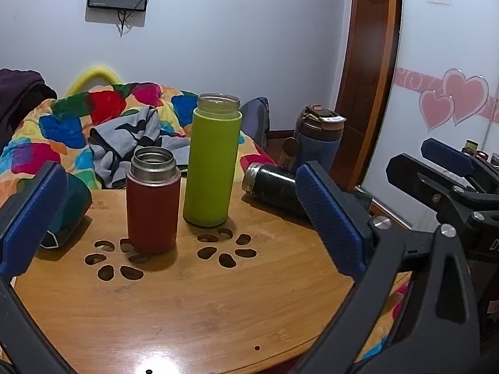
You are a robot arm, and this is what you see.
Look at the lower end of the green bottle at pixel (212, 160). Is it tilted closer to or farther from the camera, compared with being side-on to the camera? farther
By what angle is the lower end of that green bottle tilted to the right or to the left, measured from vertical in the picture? 6° left
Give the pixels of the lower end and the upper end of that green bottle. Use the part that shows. (204, 227) and (218, 93)
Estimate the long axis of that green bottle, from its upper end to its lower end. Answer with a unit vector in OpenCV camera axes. (-0.13, 0.86, 0.48)
